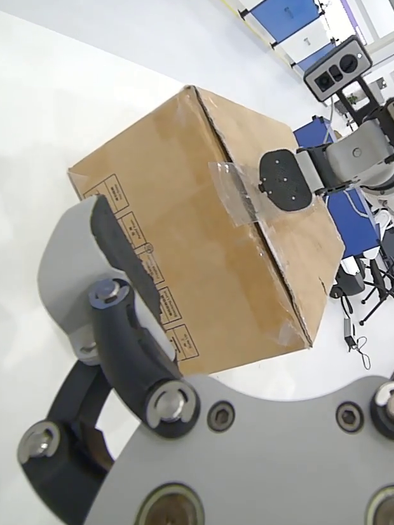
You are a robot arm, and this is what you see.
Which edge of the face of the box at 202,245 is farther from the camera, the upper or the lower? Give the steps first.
Normal (right, down, forward): (-0.52, 0.27, -0.81)
Result: lower
